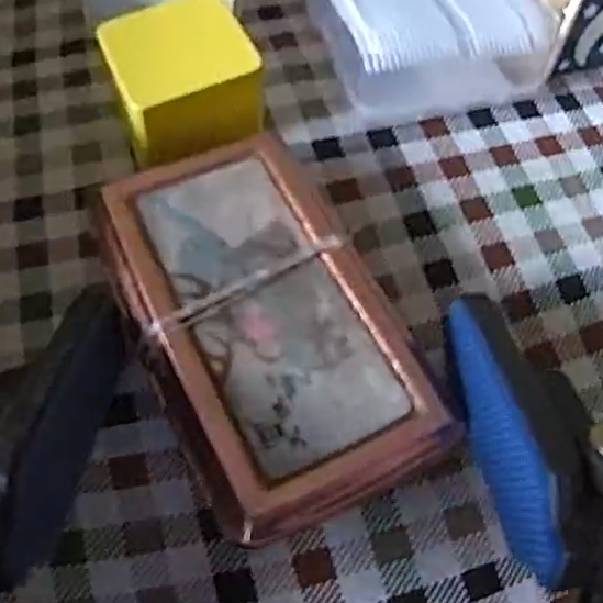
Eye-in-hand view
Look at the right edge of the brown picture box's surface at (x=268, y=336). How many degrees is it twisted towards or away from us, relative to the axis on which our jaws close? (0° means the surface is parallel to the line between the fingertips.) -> 3° away
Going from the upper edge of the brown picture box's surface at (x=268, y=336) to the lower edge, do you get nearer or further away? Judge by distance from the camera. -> Nearer
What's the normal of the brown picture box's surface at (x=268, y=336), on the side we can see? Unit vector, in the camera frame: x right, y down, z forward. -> [0.09, -0.45, -0.89]
